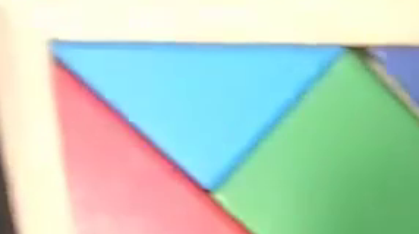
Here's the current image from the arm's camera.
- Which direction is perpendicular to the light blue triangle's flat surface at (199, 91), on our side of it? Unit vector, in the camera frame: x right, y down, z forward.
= (-0.19, 0.20, -0.96)
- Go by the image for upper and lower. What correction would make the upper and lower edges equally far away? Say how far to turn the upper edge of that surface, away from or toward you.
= turn it 10° away from me
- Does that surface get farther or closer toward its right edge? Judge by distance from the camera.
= closer
